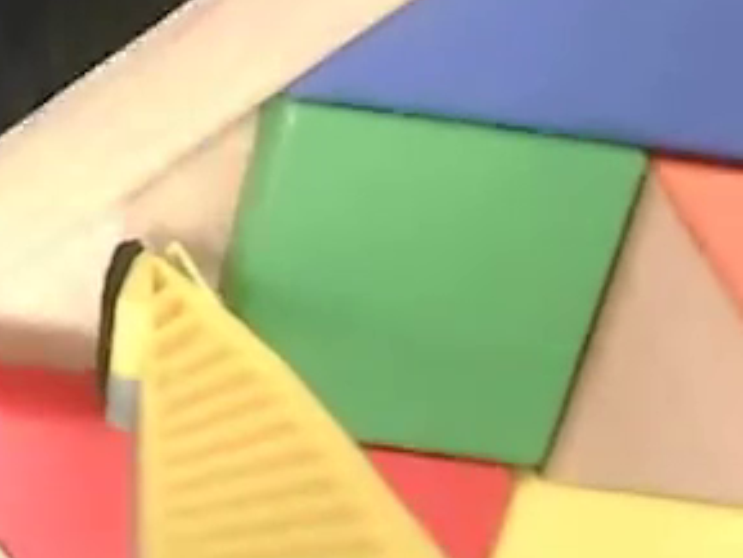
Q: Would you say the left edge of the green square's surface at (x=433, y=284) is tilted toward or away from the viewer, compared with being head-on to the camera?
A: Toward the viewer
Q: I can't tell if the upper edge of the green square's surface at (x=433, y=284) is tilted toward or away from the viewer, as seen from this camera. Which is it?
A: Toward the viewer
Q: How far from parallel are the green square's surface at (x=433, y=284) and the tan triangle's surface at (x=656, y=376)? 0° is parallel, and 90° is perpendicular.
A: 1°
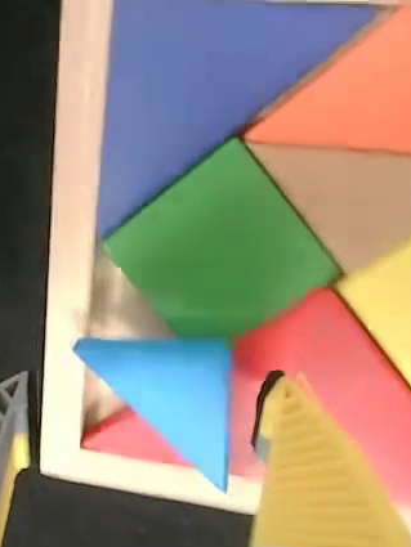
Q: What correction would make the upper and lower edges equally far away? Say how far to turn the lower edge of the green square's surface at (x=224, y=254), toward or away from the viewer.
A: Turn it toward the viewer by 16°
